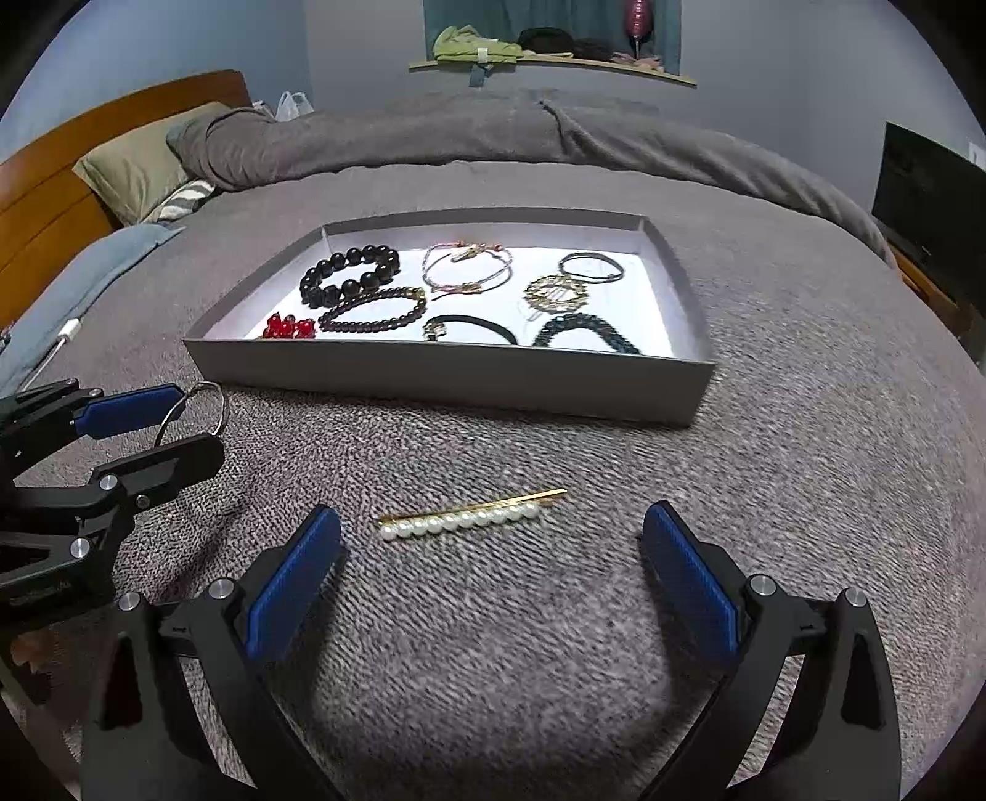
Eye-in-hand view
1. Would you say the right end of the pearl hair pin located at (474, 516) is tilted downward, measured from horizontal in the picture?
No.
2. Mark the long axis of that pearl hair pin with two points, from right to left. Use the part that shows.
(568, 496) and (380, 530)
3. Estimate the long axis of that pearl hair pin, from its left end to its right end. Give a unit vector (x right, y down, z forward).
(0.98, -0.17, 0.09)
